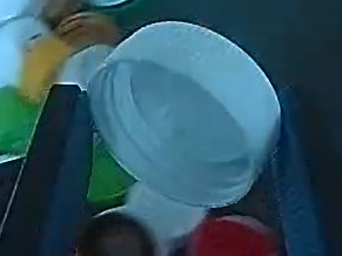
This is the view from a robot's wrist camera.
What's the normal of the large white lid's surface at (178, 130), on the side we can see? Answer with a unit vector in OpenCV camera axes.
x=-0.41, y=0.50, z=-0.77
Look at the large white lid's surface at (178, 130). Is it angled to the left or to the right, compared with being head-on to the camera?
left
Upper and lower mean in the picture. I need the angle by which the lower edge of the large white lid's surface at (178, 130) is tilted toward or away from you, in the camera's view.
33° away
